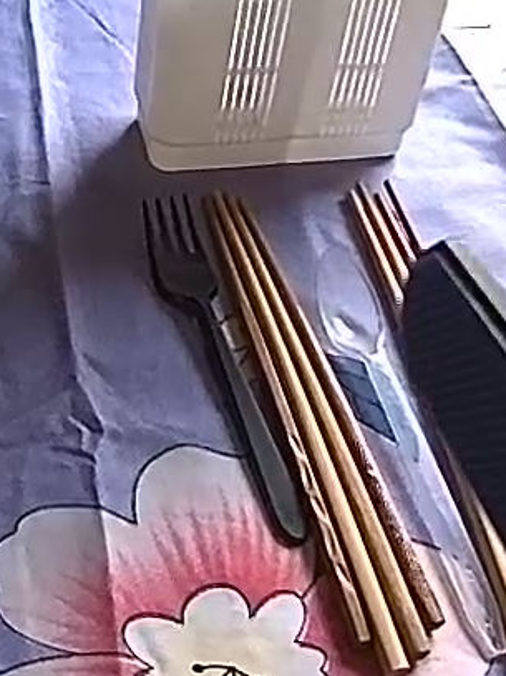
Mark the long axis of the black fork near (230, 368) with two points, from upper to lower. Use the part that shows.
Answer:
(157, 194) and (302, 541)
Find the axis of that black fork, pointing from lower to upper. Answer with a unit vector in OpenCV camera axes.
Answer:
[-0.34, -0.75, 0.57]
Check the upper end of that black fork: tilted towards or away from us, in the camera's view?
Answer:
Away
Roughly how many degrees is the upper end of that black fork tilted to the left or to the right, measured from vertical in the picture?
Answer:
23° left
